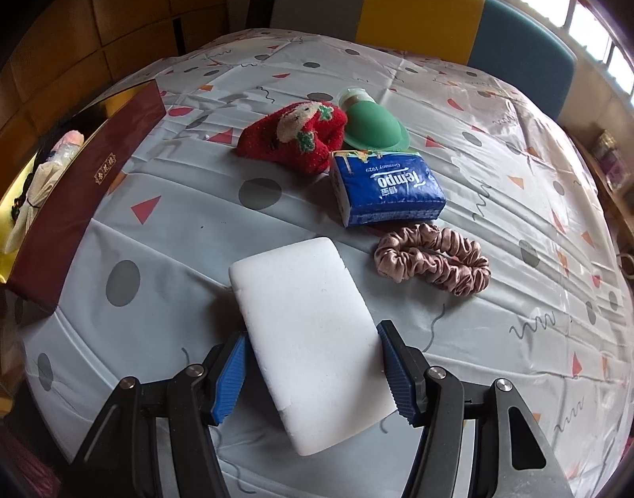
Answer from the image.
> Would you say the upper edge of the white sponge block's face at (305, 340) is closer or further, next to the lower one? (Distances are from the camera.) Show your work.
Normal (right, down, forward): x=0.12, y=-0.51, z=-0.85
Result: further
